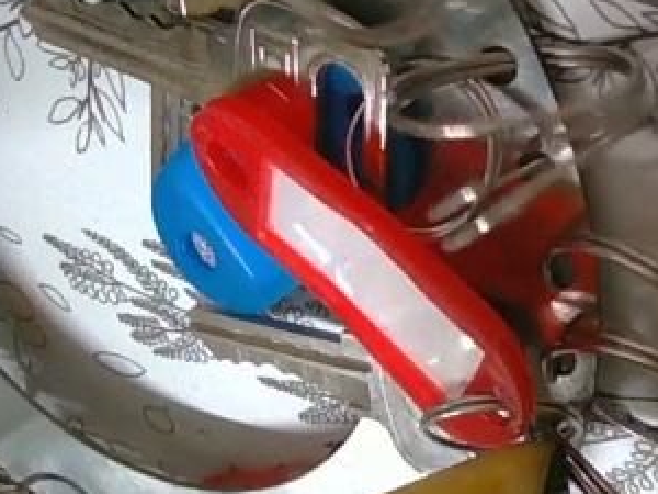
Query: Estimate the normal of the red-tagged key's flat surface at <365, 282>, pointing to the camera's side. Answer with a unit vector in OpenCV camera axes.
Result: [-0.61, 0.50, -0.61]
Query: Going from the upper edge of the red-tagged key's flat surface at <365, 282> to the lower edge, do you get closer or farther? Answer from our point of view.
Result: farther
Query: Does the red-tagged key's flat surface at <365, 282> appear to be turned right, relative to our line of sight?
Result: no
